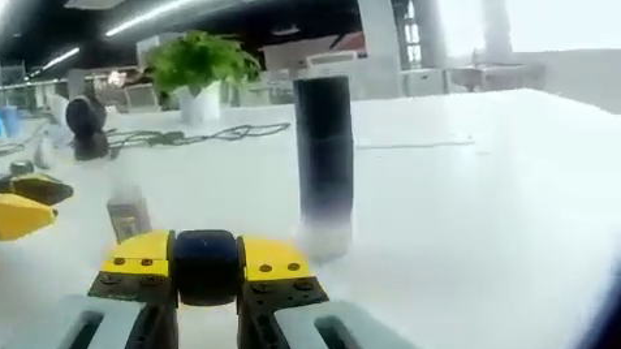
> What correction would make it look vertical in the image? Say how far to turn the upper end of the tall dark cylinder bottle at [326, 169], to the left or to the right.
turn it to the right by 1 degree
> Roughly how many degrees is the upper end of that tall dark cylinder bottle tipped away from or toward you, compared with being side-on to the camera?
toward me by 21 degrees
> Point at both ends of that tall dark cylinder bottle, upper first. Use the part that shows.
[321, 76] and [323, 262]
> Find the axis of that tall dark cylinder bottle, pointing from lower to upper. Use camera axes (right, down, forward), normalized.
(-0.04, -0.94, -0.34)
